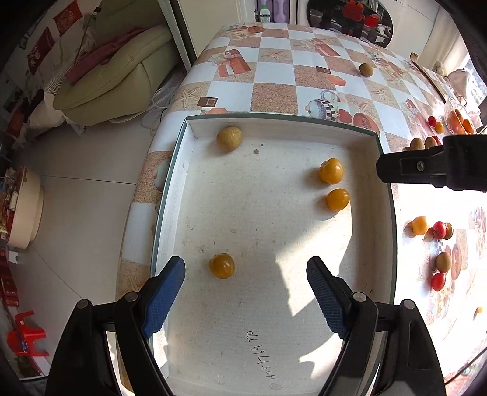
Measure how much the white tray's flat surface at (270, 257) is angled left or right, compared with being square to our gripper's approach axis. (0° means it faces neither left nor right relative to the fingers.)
Left by 7 deg.
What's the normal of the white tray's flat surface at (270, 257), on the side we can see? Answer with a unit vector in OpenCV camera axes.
x=-0.10, y=-0.33, z=-0.94
